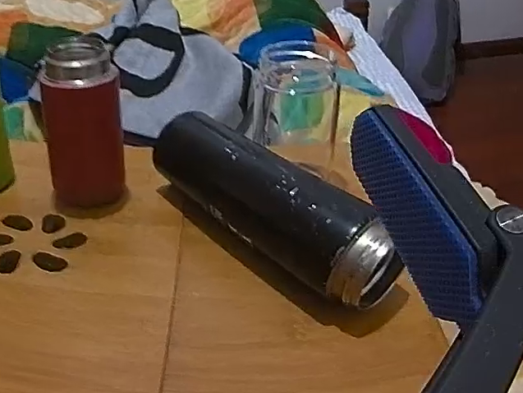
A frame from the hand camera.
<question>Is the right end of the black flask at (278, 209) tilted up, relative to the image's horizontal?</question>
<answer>No.</answer>
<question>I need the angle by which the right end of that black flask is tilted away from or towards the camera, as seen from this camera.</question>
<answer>Towards the camera by 36 deg.</answer>
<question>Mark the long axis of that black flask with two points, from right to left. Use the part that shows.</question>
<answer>(394, 285) and (164, 126)</answer>
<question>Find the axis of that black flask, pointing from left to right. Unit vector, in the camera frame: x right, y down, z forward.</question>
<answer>x=0.66, y=0.48, z=-0.58</answer>
